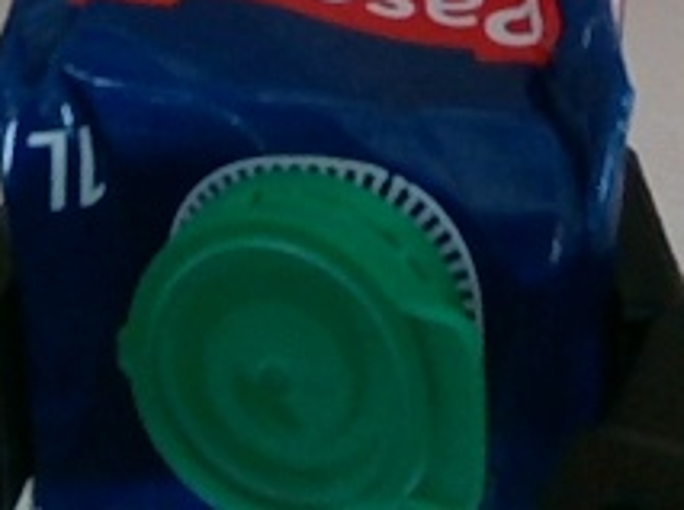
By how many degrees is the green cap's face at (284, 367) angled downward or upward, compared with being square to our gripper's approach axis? Downward by 8°
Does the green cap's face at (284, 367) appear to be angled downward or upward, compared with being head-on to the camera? Downward
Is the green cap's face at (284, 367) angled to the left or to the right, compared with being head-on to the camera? To the left
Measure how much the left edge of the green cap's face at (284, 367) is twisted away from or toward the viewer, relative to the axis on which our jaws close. Away from the viewer by 9°
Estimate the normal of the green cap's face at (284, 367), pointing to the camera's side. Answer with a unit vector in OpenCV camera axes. [-0.19, 0.59, -0.78]
